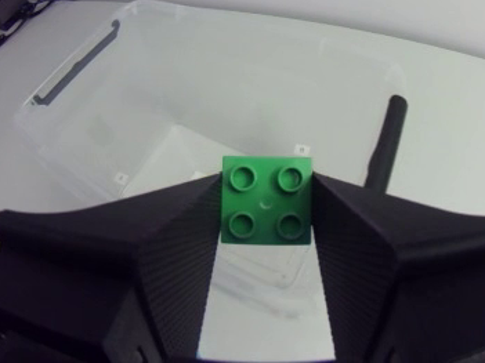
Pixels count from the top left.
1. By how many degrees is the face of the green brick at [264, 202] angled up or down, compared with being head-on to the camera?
down by 5 degrees
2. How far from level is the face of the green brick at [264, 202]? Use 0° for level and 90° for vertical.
27 degrees
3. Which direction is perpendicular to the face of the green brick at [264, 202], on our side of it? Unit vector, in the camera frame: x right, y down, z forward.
x=-0.06, y=0.02, z=-1.00
